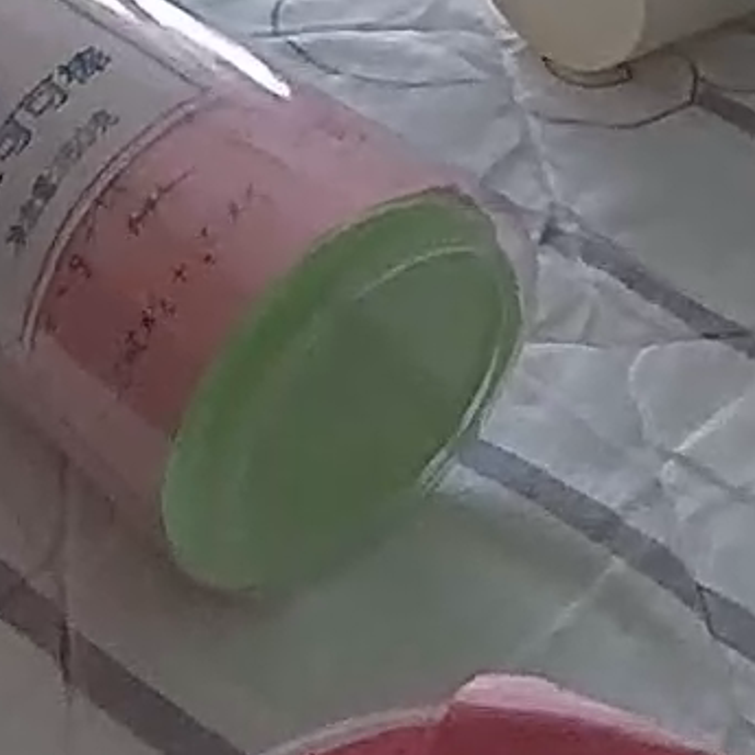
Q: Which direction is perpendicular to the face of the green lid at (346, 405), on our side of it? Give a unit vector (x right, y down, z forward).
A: [0.65, 0.54, -0.53]
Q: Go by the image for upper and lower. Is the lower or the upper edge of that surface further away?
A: lower
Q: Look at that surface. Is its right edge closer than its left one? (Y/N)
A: N
